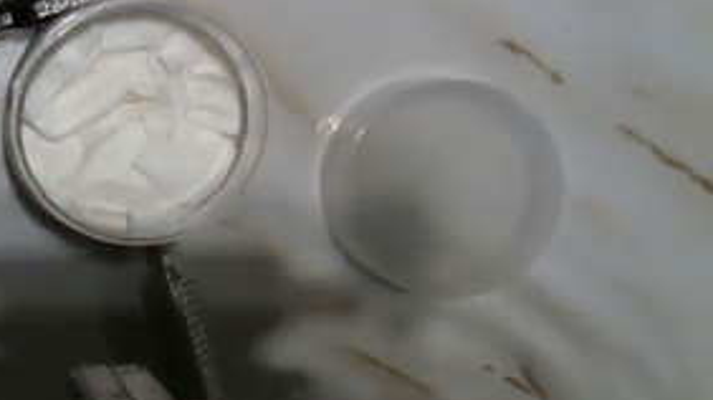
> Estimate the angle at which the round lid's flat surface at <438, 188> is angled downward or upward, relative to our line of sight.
Downward by 7°.
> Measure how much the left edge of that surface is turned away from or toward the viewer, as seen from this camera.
Toward the viewer by 21°.
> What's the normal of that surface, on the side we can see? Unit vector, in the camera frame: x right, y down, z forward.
[0.30, 0.12, -0.94]
